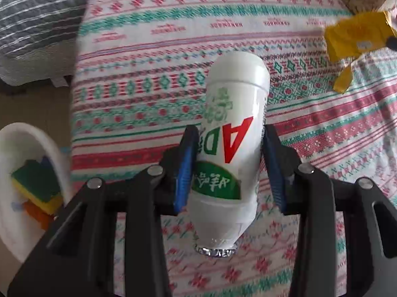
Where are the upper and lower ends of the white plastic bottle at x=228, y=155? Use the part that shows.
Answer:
x=240, y=51 and x=214, y=256
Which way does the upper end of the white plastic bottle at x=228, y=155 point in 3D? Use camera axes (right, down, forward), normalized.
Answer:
x=0.15, y=-0.99, z=0.02
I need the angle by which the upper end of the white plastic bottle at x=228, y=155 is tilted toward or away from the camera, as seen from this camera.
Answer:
0 deg
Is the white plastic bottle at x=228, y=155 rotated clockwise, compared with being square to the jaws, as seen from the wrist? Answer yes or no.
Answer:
yes
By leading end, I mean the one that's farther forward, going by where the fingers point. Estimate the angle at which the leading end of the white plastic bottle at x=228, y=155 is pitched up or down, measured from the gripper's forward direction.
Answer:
53 deg up
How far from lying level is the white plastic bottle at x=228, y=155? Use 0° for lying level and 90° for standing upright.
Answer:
9 deg
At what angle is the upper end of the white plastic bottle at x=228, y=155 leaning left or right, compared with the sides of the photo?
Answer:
7 deg right
